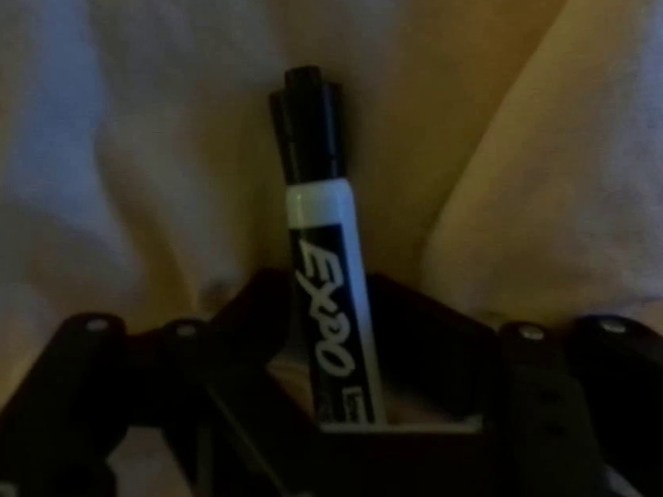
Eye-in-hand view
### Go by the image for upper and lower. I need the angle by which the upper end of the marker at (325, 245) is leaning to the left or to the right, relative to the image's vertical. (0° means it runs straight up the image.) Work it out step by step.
Ends: upper (299, 67); lower (352, 433)
Result: 8 deg left

